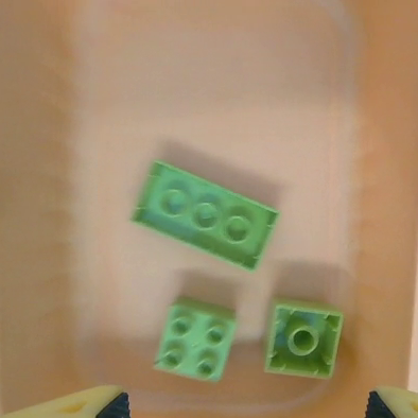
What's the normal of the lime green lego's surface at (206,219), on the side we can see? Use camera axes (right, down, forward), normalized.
x=-0.12, y=0.04, z=-0.99

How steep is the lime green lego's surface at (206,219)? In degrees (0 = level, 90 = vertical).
6°

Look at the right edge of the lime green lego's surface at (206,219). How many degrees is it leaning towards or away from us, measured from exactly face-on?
towards us by 7°

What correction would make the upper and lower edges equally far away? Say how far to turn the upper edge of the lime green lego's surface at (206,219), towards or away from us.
turn it away from us by 4°

